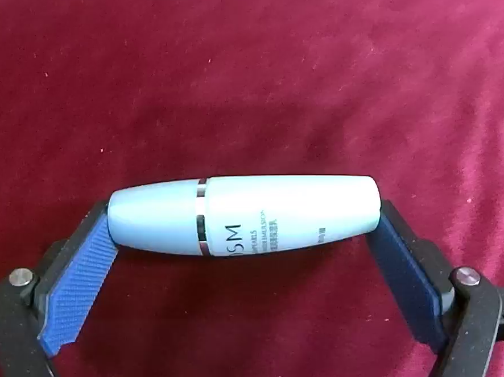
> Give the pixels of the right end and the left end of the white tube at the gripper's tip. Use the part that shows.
(380, 204) and (108, 219)
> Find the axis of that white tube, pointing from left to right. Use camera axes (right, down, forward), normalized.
x=1.00, y=-0.06, z=-0.03
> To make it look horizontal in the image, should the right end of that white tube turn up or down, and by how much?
turn it 3 degrees down
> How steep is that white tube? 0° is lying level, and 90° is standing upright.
1 degree
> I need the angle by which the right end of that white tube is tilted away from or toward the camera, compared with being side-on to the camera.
4 degrees toward the camera
